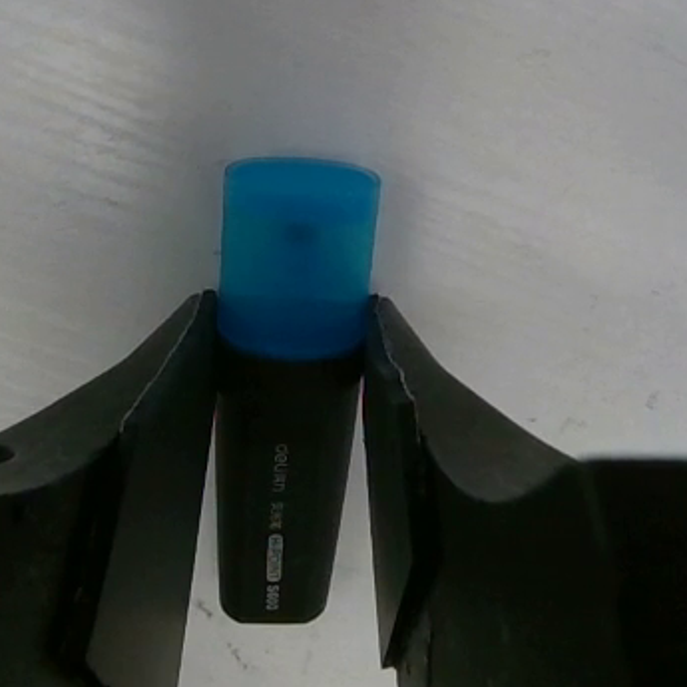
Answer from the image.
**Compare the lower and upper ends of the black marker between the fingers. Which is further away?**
the lower end

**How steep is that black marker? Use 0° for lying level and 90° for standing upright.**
4 deg

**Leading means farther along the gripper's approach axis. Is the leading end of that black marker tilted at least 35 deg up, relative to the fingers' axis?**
yep

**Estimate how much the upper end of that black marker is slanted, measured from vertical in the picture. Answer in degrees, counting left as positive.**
-5

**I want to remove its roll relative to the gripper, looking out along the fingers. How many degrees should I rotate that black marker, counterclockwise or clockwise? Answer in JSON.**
{"turn": "counterclockwise", "degrees": 5}

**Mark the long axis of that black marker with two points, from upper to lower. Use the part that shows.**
[308, 159] and [271, 623]

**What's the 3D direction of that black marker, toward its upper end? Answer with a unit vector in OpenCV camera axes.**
[0.10, -0.87, -0.48]

